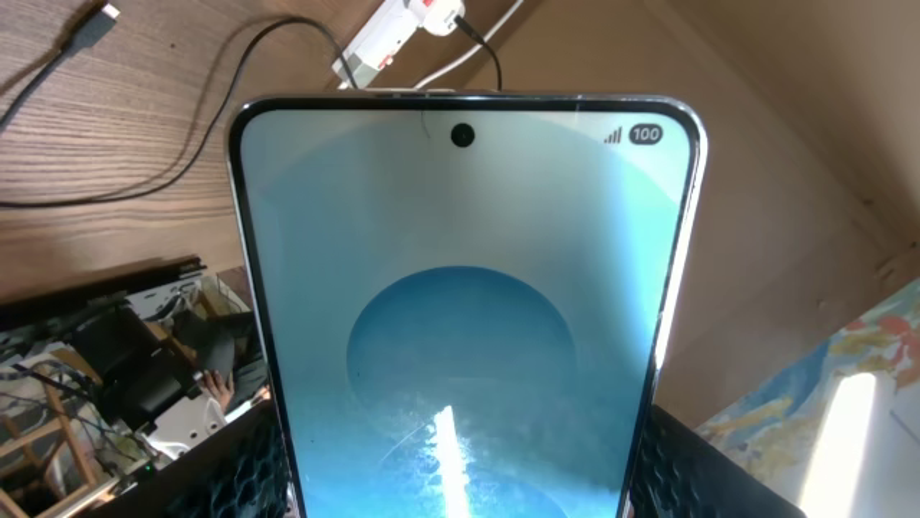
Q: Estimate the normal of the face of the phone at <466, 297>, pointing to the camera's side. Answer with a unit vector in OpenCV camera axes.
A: (-0.04, 0.38, -0.92)
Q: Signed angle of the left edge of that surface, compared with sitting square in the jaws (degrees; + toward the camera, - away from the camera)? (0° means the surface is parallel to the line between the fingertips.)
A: -2
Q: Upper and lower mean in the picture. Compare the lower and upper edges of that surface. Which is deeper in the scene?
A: Lower
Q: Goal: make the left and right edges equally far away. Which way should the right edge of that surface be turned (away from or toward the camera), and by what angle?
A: Turn it away from the camera by 2 degrees
